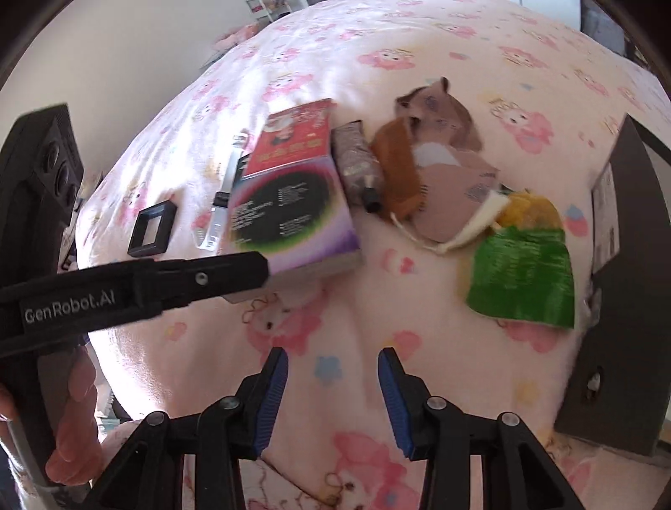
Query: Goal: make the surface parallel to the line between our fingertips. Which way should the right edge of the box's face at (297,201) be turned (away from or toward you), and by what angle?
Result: Turn it away from me by 14 deg
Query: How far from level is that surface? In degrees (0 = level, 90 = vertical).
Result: 8 deg
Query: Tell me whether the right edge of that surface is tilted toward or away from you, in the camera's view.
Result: Toward
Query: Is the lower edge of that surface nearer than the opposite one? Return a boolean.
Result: True
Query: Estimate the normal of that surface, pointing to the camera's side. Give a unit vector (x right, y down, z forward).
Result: [-0.22, -0.54, -0.81]
